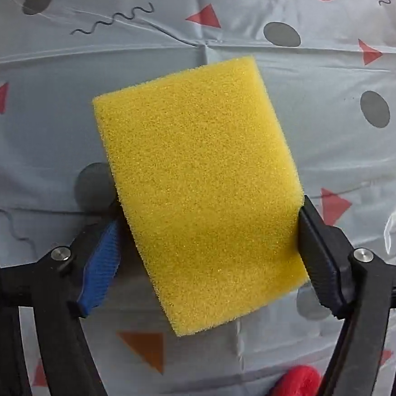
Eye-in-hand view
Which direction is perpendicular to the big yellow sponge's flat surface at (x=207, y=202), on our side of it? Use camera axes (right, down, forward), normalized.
x=0.09, y=0.13, z=-0.99
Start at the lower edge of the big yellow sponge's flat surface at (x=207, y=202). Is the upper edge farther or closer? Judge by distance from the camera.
closer
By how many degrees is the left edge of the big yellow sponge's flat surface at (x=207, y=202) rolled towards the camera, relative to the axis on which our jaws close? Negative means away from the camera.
7
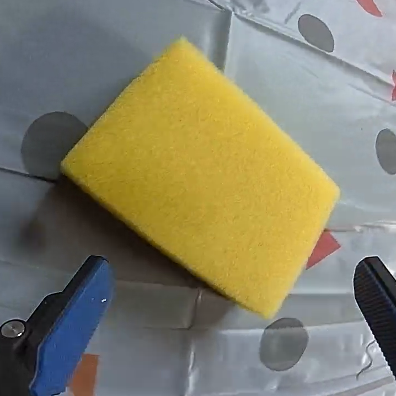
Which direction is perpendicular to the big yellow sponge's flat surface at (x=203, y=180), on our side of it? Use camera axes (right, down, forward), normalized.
x=0.32, y=-0.03, z=-0.95
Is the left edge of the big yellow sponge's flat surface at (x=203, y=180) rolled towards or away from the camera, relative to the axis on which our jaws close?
towards
